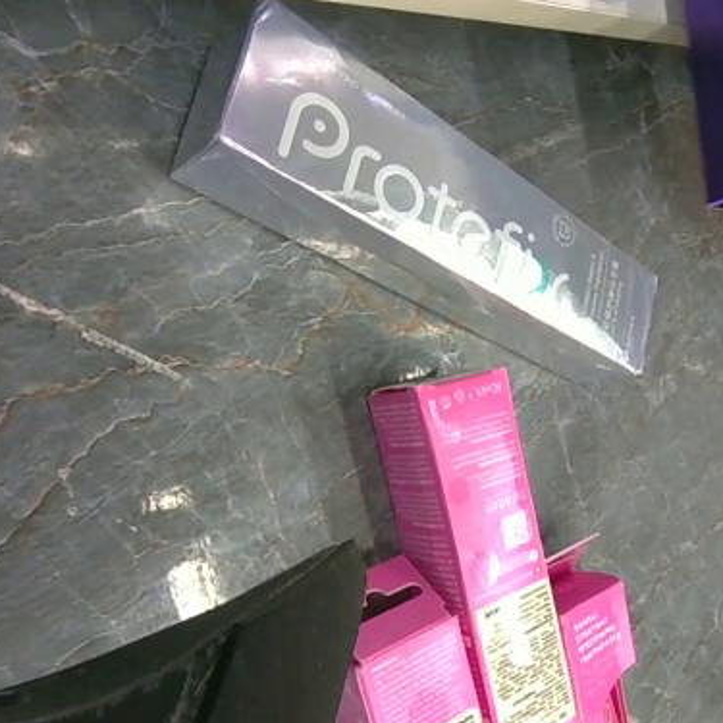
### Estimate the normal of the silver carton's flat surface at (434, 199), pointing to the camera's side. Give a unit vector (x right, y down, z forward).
x=0.50, y=-0.11, z=-0.86

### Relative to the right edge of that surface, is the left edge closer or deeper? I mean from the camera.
closer

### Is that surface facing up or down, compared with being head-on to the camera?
up

